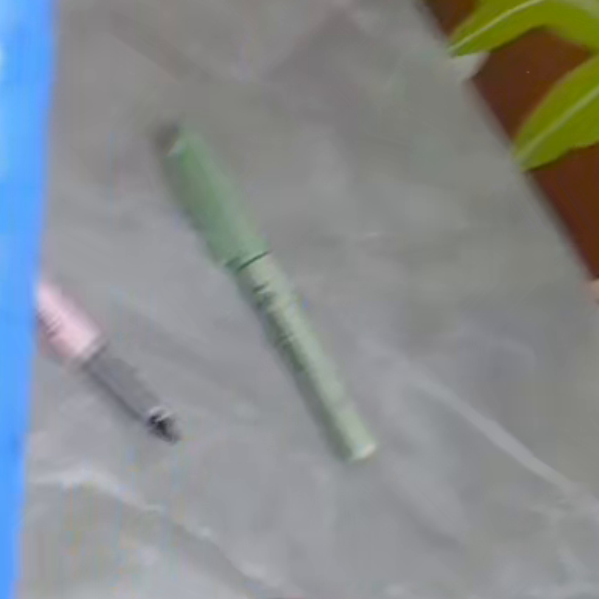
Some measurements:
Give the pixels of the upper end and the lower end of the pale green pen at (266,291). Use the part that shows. (170,131) and (366,456)
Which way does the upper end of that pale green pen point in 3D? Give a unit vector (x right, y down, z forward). [-0.52, -0.85, 0.10]
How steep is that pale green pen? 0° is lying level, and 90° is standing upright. 0 deg.
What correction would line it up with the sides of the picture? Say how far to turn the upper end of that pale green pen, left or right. Turn it 31 deg right.
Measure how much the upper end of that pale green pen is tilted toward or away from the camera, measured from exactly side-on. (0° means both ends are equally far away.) 7 deg away.
